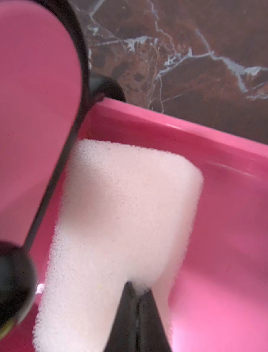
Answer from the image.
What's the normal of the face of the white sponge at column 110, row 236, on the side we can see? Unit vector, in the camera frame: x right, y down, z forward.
x=-0.31, y=-0.15, z=-0.94
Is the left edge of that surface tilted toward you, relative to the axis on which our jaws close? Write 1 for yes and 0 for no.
0
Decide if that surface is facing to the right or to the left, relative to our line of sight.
To the left
